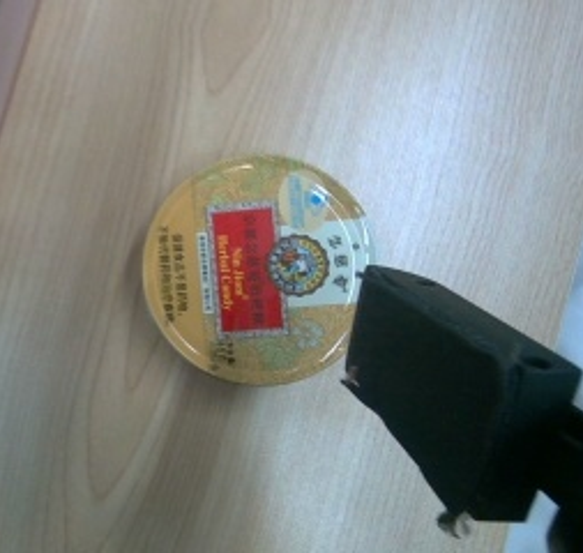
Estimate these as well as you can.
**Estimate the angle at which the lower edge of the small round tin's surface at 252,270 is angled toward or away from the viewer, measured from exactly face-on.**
6° toward

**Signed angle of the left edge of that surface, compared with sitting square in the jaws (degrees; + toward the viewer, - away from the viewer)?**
-8

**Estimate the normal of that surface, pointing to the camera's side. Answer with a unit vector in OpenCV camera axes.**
(0.19, -0.09, -0.98)

